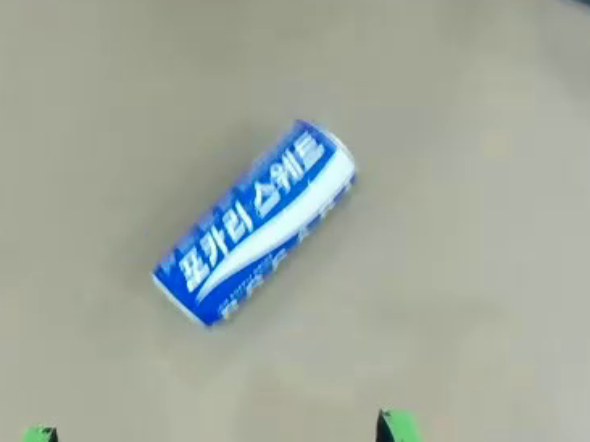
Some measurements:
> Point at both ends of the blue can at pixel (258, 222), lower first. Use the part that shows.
(179, 305) and (337, 139)
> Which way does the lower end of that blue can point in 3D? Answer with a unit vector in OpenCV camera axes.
(-0.68, 0.72, -0.13)
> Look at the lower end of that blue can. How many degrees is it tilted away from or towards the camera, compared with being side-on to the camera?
5 degrees towards.
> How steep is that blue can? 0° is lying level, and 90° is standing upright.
0 degrees.
